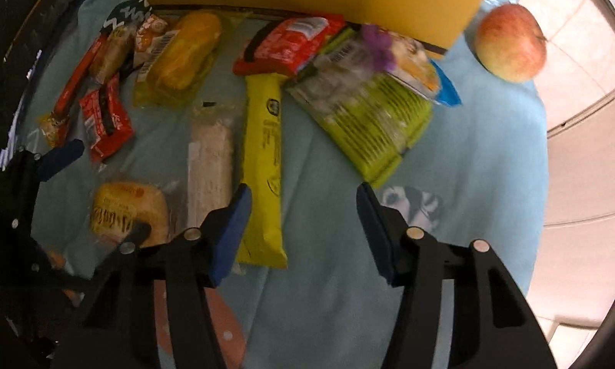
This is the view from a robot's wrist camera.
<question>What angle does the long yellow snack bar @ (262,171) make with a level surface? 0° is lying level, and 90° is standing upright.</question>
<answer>2 degrees</answer>
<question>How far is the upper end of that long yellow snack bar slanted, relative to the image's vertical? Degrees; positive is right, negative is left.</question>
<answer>-1</answer>
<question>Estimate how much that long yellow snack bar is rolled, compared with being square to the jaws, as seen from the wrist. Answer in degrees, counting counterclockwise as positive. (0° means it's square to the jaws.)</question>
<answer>3</answer>
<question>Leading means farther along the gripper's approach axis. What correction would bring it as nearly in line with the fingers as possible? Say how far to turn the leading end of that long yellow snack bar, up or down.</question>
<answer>turn it down by 58 degrees</answer>
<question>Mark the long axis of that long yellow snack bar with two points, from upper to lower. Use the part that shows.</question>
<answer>(263,73) and (265,268)</answer>
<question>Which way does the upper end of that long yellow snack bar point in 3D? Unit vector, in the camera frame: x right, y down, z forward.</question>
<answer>x=-0.04, y=-1.00, z=0.06</answer>
